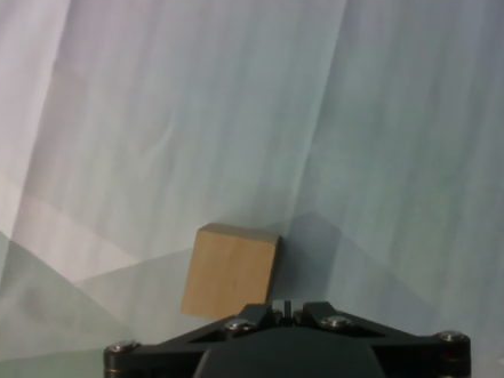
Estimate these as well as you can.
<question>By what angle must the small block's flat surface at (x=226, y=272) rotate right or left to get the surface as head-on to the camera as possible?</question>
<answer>Turn it 5° right</answer>
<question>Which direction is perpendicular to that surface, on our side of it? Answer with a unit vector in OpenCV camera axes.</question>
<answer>(-0.04, 0.06, -1.00)</answer>
